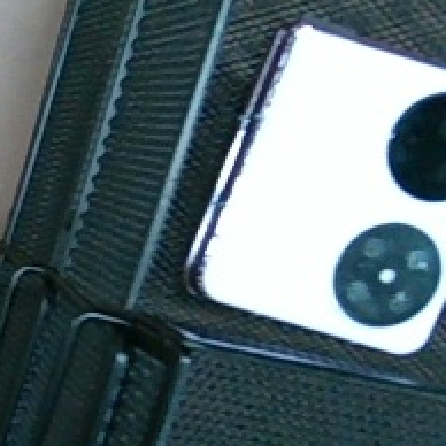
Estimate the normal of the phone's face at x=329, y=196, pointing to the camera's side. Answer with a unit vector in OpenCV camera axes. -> x=0.45, y=0.13, z=-0.88
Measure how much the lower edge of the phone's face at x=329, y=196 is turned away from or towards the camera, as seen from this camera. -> 7° away from the camera
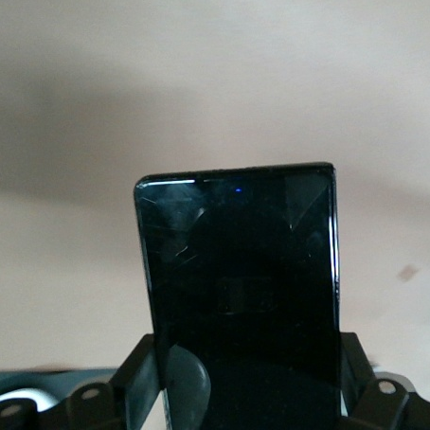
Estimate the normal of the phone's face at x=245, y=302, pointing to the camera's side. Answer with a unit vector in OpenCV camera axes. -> x=-0.09, y=0.21, z=-0.97
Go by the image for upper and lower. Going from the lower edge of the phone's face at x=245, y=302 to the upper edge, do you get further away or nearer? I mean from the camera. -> nearer
